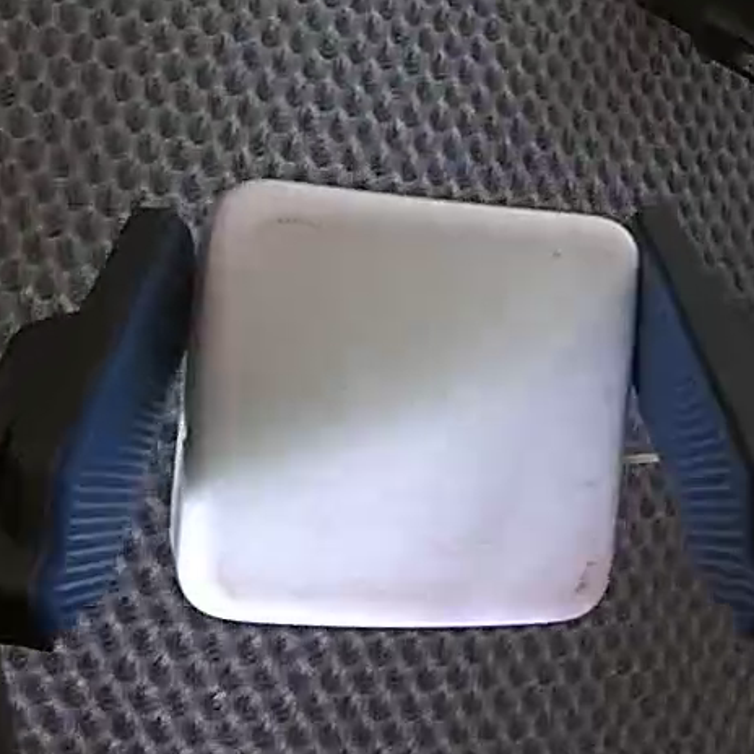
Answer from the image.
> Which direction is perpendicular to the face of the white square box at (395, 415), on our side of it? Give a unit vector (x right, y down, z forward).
x=0.13, y=0.23, z=-0.96
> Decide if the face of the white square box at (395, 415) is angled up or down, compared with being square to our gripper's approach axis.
Up
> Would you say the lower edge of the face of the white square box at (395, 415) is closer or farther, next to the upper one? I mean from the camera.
Farther
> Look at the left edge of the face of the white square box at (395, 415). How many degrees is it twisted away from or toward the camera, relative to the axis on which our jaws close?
8 degrees toward
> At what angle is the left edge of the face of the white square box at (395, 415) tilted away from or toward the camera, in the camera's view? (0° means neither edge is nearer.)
9 degrees toward
